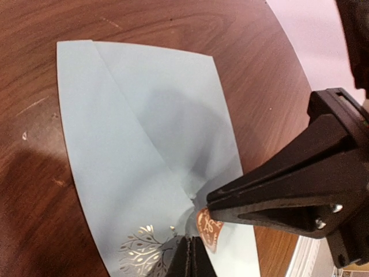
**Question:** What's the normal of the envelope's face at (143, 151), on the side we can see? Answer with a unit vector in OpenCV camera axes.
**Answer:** (0.62, -0.18, -0.77)

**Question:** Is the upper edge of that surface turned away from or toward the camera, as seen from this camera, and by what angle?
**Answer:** 8 deg away from the camera

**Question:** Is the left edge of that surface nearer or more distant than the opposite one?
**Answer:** nearer

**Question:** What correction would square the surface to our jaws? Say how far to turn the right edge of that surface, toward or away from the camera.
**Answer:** turn it 40 deg toward the camera

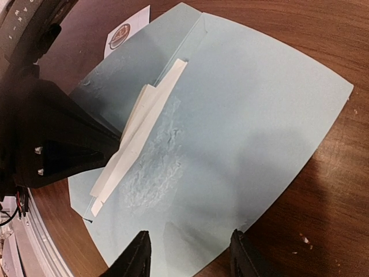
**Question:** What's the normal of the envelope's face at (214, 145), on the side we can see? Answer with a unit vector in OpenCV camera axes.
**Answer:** (-0.52, -0.13, -0.84)

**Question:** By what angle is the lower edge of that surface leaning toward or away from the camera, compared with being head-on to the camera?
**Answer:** 6 deg toward the camera

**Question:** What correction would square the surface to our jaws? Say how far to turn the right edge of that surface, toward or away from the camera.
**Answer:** turn it 30 deg away from the camera

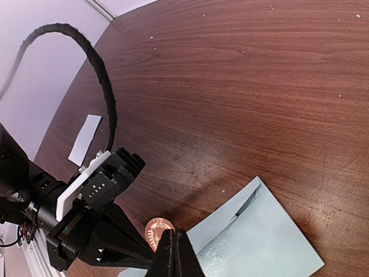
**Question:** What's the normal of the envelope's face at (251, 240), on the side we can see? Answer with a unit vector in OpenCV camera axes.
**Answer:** (-0.53, -0.38, -0.75)

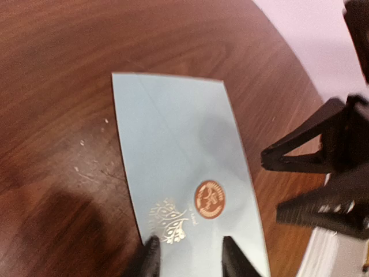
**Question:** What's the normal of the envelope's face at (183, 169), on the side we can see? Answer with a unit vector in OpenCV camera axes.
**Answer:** (0.50, -0.28, -0.82)

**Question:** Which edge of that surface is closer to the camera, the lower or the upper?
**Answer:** the lower edge

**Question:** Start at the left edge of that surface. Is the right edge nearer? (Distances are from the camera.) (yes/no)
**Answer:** no

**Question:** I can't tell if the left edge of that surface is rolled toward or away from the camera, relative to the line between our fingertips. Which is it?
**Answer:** toward the camera

